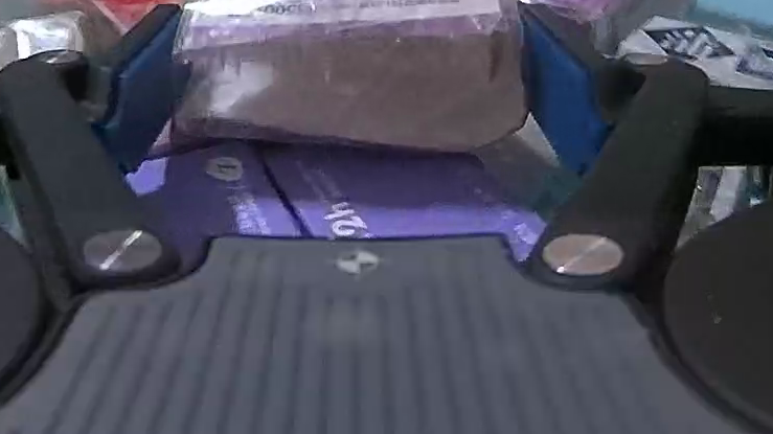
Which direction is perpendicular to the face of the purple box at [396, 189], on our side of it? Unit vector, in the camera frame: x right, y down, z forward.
x=0.11, y=-0.52, z=-0.85

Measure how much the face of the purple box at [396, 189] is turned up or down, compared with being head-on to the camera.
33 degrees up

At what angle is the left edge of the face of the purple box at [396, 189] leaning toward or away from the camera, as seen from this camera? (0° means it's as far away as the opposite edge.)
8 degrees toward the camera

